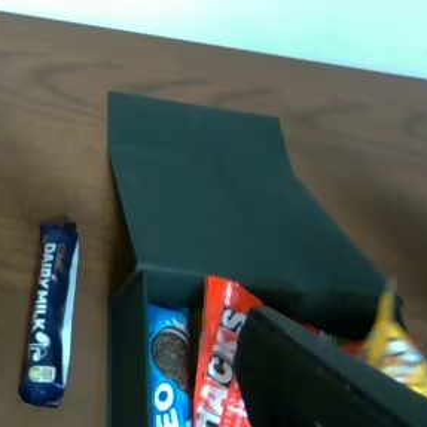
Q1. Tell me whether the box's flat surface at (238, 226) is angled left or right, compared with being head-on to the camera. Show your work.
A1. Normal (right, down, forward): x=0.34, y=-0.80, z=-0.49
Result: Right.

